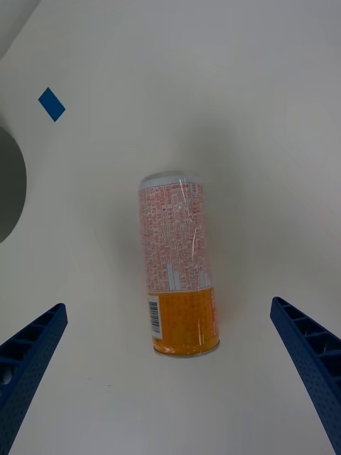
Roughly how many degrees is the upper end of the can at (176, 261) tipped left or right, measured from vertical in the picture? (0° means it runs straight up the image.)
Left by 6 degrees.
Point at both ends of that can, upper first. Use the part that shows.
(167, 172) and (186, 356)
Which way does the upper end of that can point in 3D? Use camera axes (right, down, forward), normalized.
(-0.11, -0.99, 0.08)
